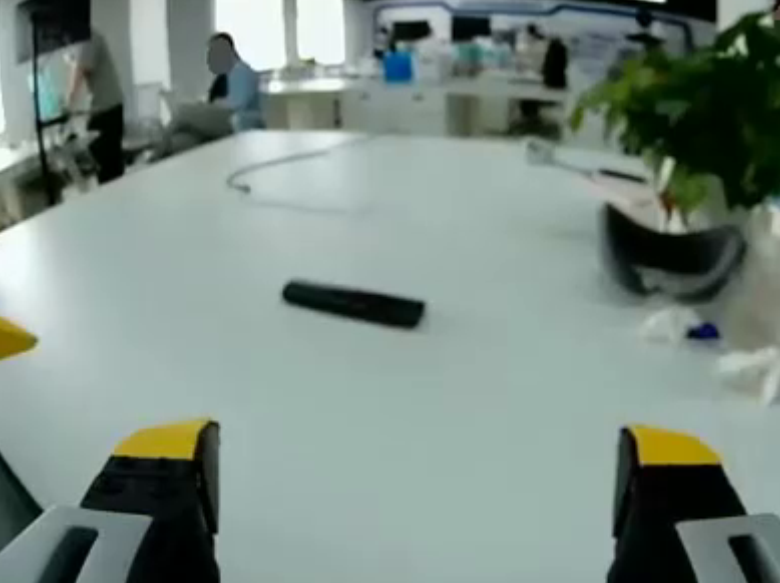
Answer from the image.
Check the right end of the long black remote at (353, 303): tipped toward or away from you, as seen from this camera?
Toward me.
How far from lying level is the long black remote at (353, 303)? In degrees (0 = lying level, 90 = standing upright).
0°.
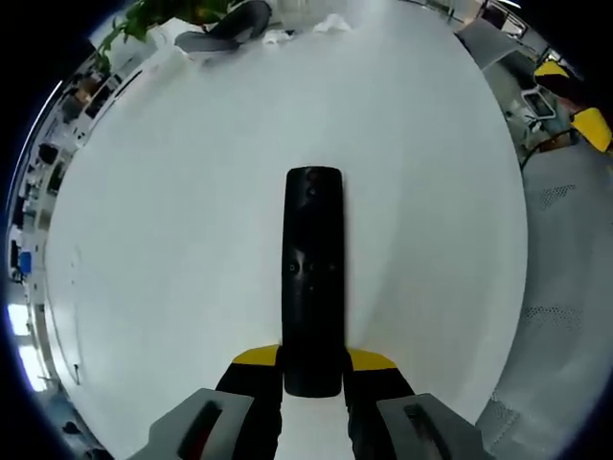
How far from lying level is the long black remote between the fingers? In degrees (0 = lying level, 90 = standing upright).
2°.
